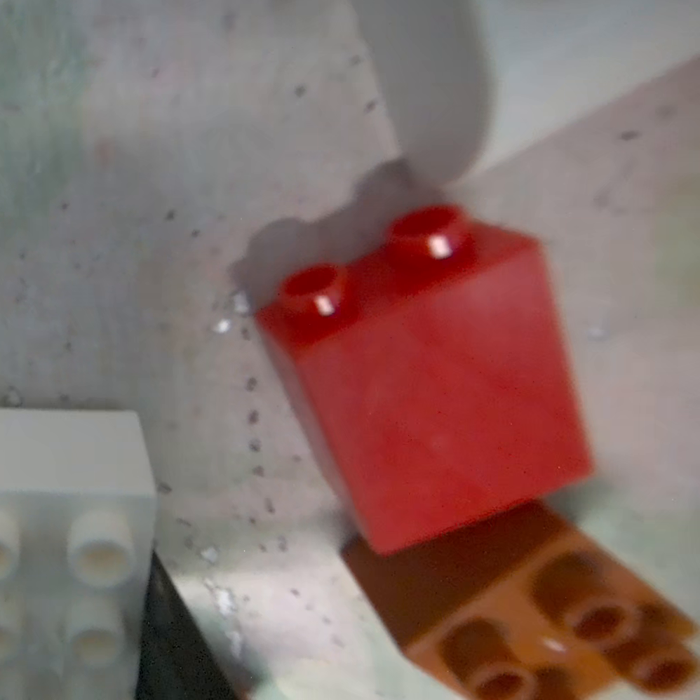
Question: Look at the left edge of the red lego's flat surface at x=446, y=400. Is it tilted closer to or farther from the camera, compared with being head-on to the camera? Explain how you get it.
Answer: Normal (right, down, forward): (0.48, 0.42, -0.77)
Result: Closer to the camera

